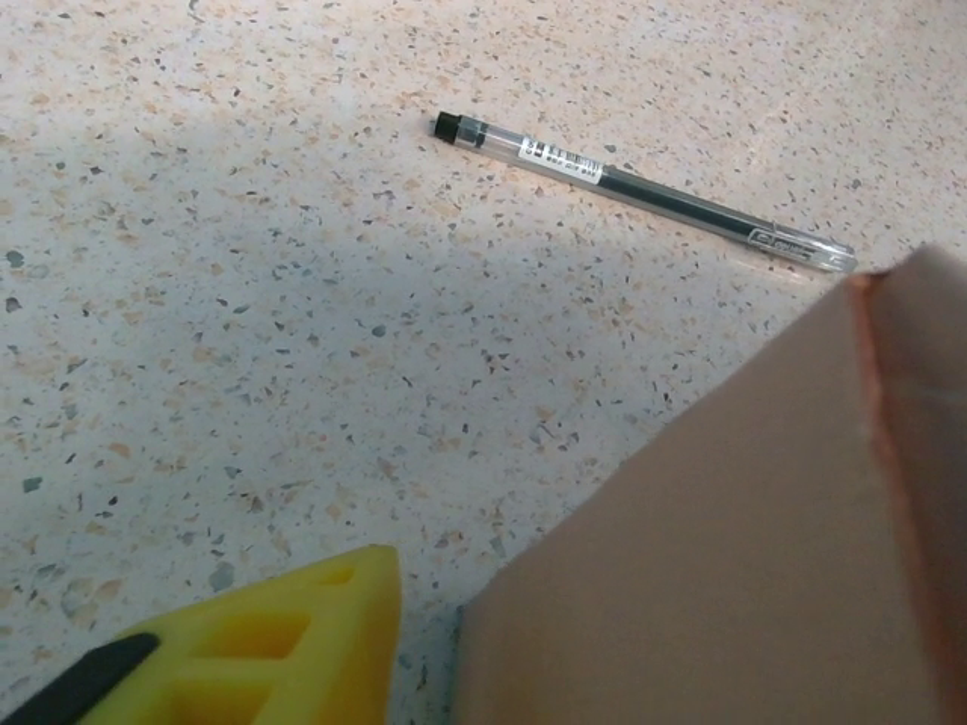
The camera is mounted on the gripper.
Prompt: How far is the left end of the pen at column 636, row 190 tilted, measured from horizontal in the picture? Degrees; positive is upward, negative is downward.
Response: 19

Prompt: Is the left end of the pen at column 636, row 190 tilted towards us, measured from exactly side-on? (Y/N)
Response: Y

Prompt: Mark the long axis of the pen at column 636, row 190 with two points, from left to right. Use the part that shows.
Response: column 436, row 121 and column 854, row 267

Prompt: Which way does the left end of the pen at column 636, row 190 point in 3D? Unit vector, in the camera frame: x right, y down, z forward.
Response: [-0.95, -0.27, -0.15]

